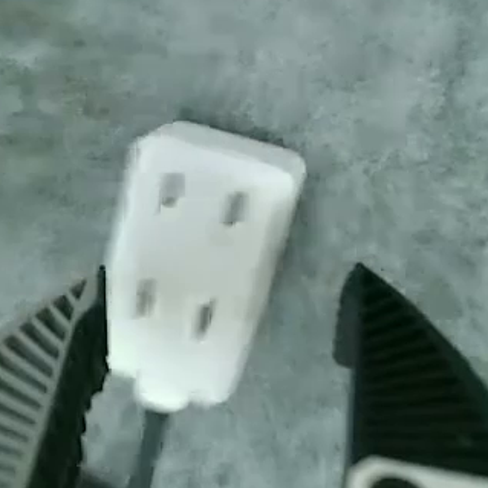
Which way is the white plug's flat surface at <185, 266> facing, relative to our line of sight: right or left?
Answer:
Left
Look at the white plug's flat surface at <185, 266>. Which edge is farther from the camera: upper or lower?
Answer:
The lower edge
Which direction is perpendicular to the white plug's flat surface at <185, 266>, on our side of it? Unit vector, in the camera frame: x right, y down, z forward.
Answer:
(-0.13, 0.31, -0.94)
